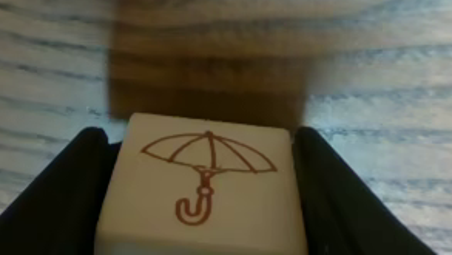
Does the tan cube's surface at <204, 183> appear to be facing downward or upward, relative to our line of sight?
up
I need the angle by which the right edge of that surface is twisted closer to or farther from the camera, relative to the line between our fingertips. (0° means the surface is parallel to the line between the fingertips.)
3° farther
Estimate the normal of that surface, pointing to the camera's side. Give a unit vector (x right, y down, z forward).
x=0.10, y=-0.75, z=-0.66
